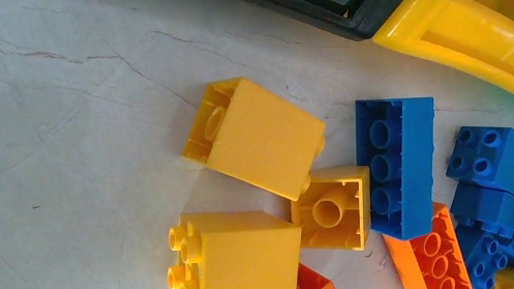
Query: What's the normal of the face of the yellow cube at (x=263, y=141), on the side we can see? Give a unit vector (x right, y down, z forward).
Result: x=0.42, y=0.06, z=-0.91
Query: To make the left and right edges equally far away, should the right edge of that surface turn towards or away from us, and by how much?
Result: Turn it towards us by 26 degrees.
